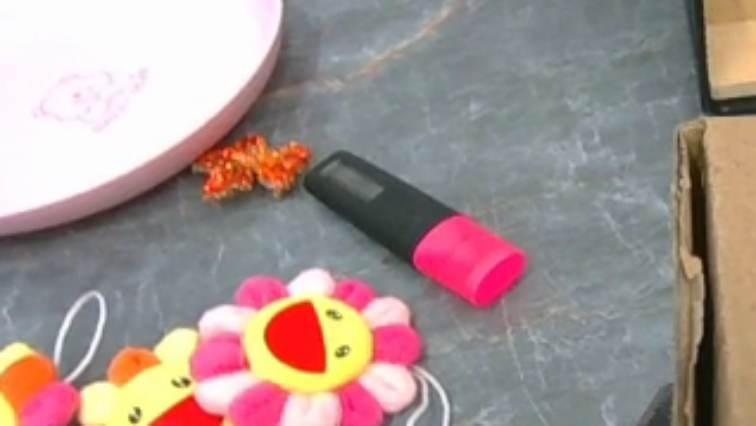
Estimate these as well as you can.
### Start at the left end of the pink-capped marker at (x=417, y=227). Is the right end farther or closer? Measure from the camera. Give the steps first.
Ends: right (x=513, y=287); left (x=314, y=163)
Axis, left to right (right, down, forward): (0.58, 0.38, -0.72)
Result: Closer

